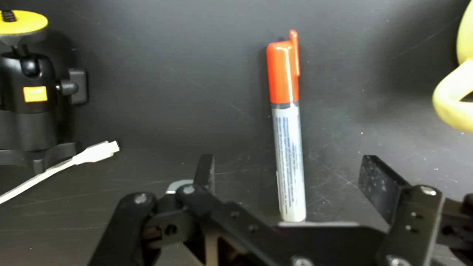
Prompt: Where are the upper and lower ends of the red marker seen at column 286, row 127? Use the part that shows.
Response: column 280, row 31 and column 293, row 222

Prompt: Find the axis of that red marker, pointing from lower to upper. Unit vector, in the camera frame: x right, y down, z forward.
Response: x=-0.12, y=-0.95, z=-0.28

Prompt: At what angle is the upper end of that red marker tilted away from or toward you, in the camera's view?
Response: Toward by 18 deg.

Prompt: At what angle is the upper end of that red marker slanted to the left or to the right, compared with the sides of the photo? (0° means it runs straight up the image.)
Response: Left by 4 deg.

